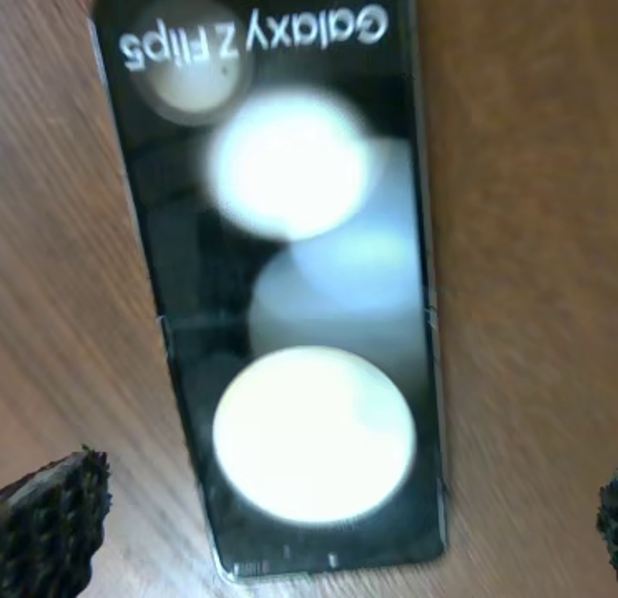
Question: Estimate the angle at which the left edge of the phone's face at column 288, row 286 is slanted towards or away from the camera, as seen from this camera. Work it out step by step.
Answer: Normal (right, down, forward): x=-0.07, y=0.29, z=-0.96
Result: away from the camera by 6°

